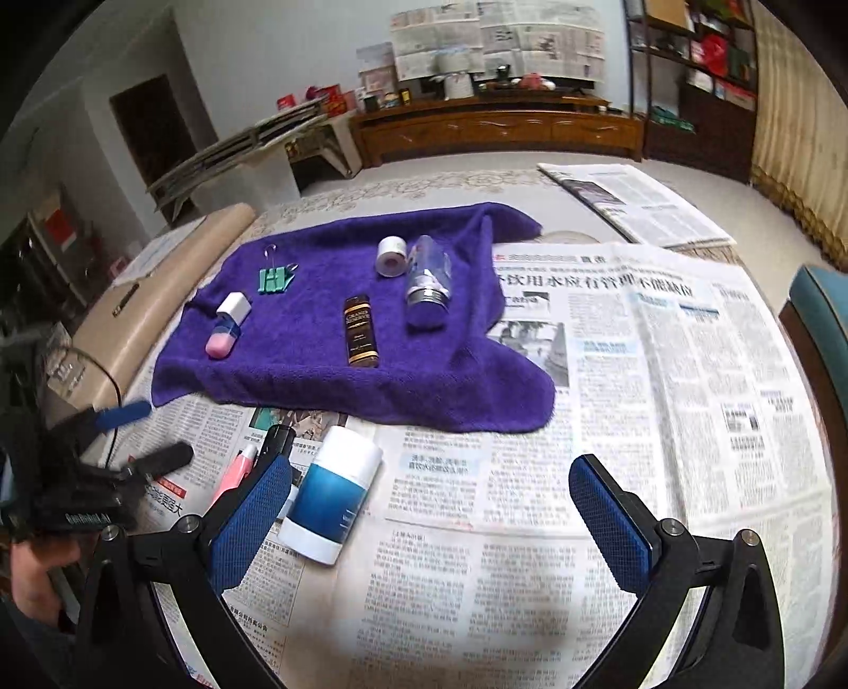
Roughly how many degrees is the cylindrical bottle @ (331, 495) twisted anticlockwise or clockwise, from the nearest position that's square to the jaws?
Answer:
Clockwise by 26°
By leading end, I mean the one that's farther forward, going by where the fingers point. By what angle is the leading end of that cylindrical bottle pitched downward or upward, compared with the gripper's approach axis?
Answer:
Upward by 43°
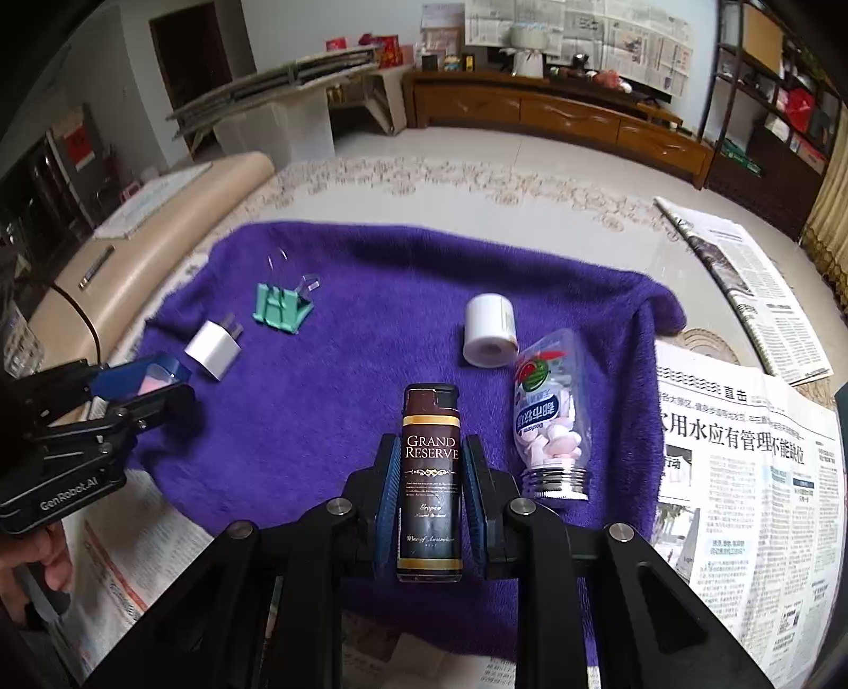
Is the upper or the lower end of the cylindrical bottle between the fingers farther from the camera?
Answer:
The upper end
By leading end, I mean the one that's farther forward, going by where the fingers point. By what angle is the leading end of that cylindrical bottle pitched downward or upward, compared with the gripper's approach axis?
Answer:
Upward by 38°
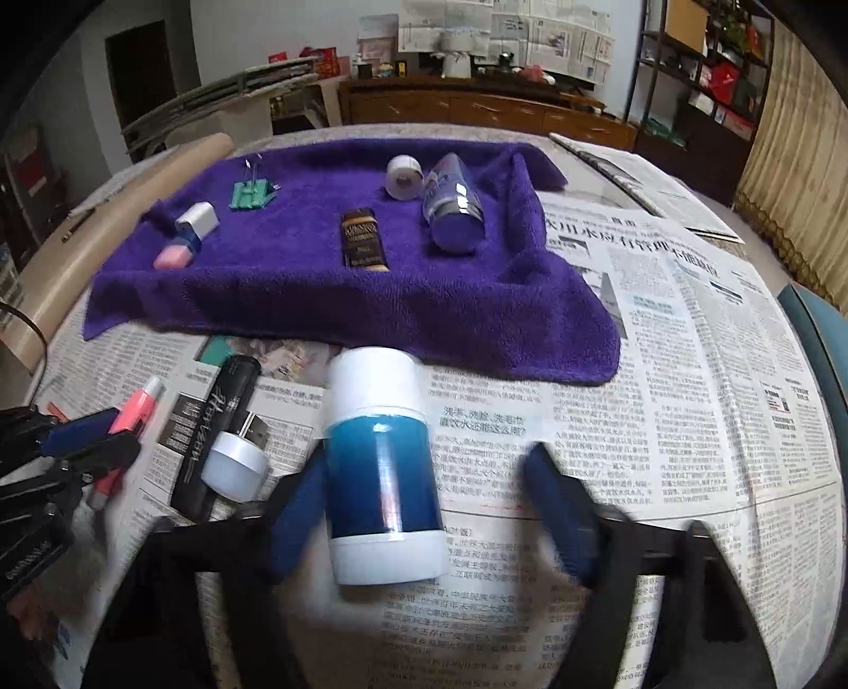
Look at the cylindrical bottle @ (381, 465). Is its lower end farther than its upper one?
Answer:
No
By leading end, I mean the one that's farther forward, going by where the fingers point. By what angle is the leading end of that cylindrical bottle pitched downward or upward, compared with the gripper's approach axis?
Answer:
Upward by 44°
